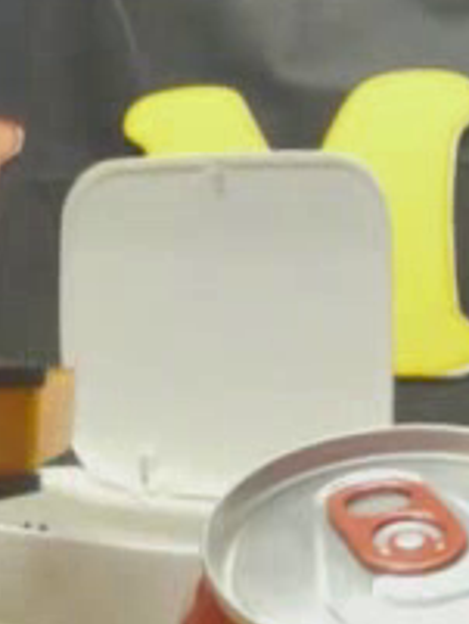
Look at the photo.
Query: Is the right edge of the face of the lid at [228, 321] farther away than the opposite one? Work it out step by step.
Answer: Normal (right, down, forward): [-0.44, 0.00, -0.90]
Result: no
